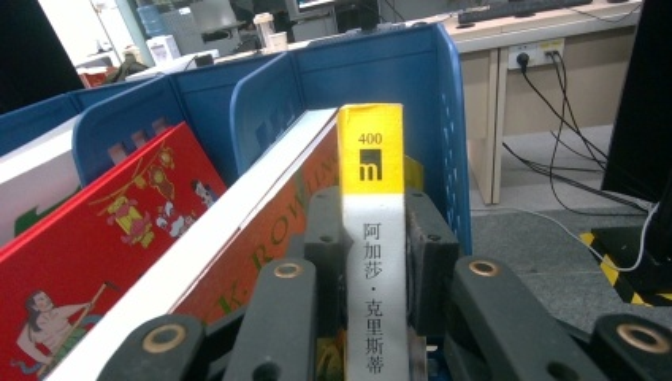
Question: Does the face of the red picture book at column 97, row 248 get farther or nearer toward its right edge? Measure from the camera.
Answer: Farther.

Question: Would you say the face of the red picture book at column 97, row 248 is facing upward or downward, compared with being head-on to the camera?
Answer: Upward.

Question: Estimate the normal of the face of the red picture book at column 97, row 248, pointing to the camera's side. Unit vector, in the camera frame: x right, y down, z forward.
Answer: [0.92, -0.26, -0.29]

